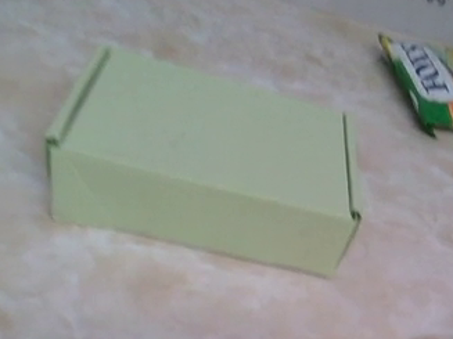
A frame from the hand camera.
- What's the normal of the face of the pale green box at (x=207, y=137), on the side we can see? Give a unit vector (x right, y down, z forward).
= [0.21, -0.79, -0.58]
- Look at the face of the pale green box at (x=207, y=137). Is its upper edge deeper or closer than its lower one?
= deeper
